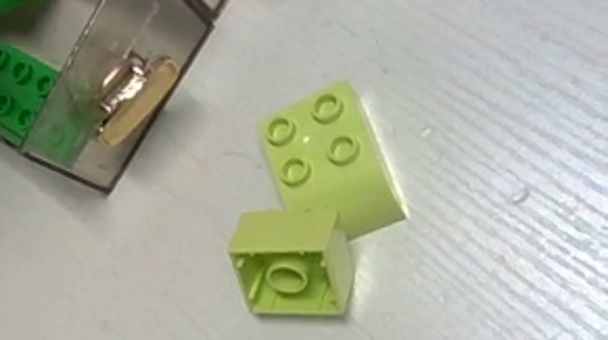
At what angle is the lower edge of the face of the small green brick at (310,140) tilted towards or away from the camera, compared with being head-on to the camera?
18 deg towards the camera.

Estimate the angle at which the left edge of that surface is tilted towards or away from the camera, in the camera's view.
20 deg away from the camera.

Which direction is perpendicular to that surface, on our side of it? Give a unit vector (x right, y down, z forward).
(-0.33, -0.27, -0.91)

